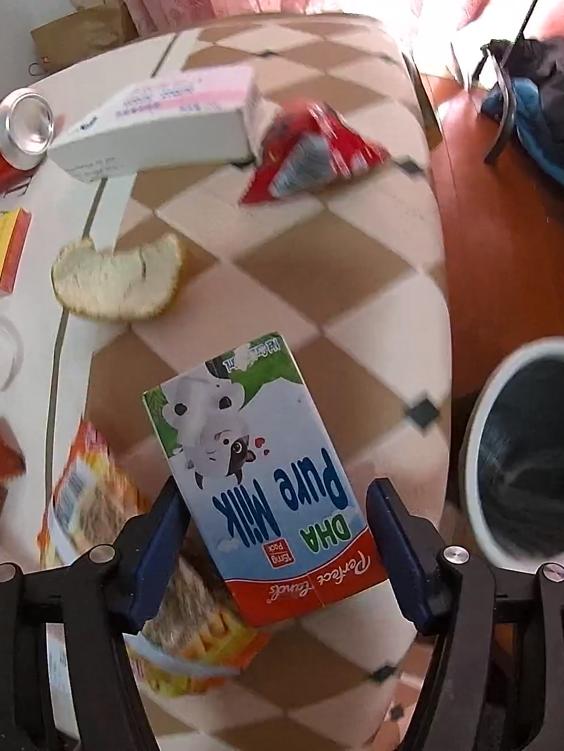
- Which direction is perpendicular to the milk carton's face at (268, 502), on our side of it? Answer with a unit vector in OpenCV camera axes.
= x=-0.02, y=-0.14, z=-0.99
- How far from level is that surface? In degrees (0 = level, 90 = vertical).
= 4 degrees
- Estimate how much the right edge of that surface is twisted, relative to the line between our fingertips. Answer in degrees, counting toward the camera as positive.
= 2
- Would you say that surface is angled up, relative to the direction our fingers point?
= yep
